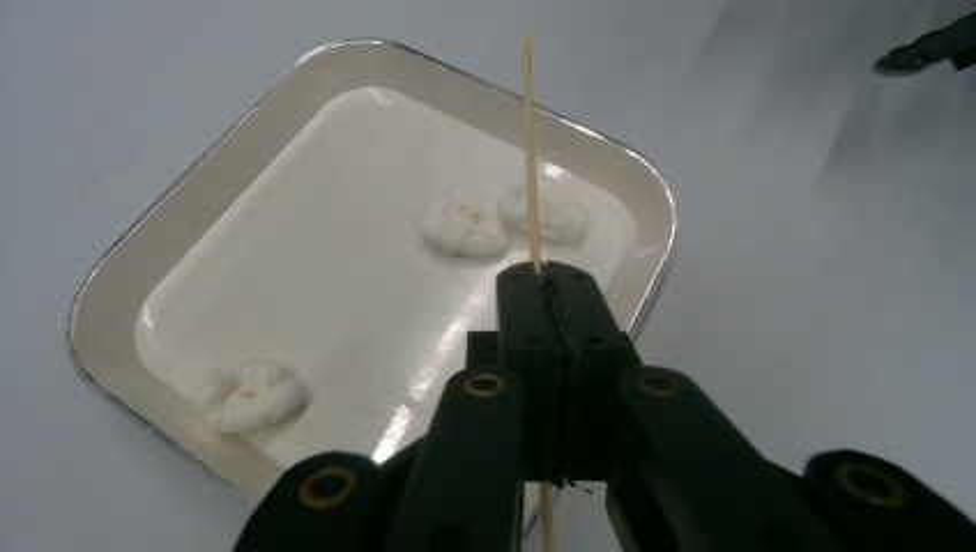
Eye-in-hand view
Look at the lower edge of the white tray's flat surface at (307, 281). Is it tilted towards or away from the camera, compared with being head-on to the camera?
towards the camera
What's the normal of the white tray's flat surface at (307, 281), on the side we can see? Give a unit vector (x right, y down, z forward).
[0.01, -0.39, -0.92]
